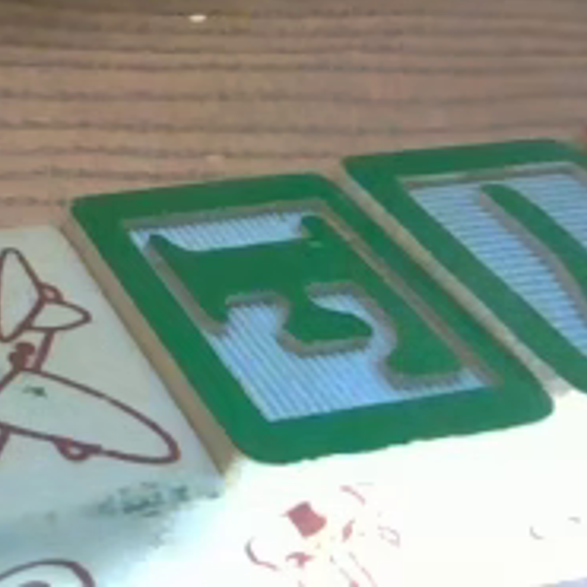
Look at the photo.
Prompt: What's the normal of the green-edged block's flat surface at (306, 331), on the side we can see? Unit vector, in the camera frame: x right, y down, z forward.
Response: x=0.35, y=-0.64, z=-0.69

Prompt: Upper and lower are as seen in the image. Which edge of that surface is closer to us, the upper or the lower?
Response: lower

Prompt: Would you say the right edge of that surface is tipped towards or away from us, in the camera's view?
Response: away

